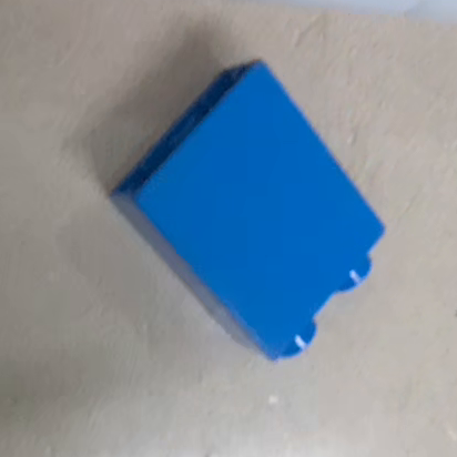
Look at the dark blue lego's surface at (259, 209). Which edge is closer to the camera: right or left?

the left edge

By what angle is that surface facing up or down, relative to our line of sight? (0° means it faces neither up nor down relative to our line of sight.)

down by 3 degrees

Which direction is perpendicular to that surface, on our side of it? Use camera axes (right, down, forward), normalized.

[0.39, 0.07, -0.92]

